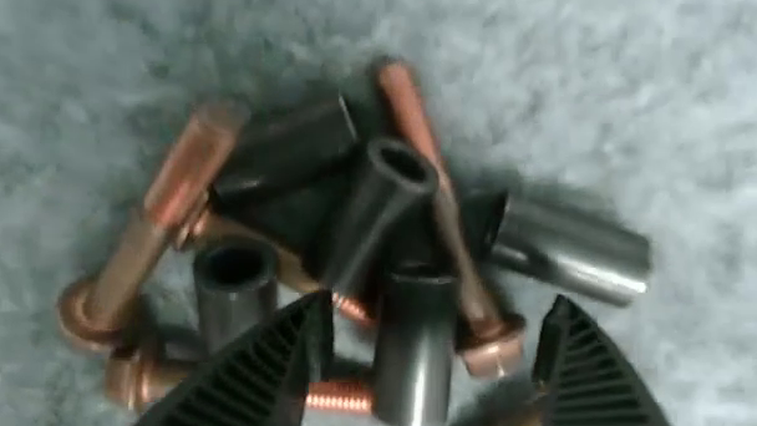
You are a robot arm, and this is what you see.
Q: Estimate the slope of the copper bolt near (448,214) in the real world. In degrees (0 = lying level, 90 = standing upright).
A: 3°.
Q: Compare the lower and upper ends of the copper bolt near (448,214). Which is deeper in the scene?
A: The lower end.
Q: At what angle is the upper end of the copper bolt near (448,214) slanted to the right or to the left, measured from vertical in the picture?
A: To the left by 19°.
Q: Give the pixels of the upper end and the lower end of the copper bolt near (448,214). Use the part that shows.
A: (394,60) and (505,374)
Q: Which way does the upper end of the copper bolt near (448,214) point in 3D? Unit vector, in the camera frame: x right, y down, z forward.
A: x=-0.34, y=-0.93, z=-0.15
